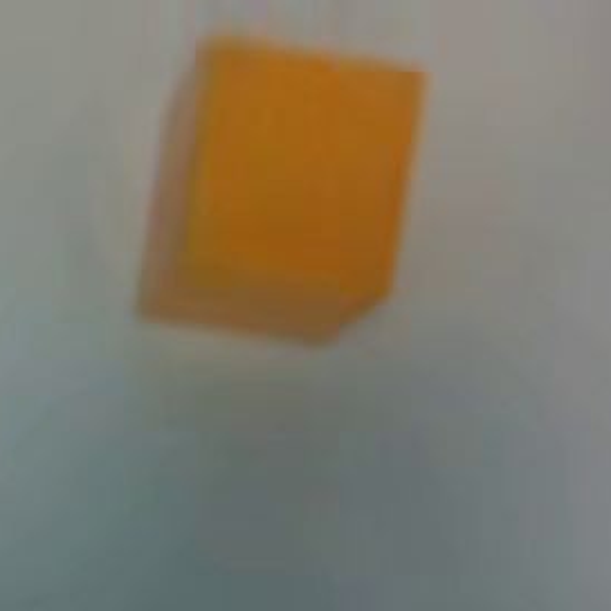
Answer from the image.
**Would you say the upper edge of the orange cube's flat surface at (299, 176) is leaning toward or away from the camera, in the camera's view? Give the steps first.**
Normal (right, down, forward): [0.28, -0.17, -0.94]
Result: Away

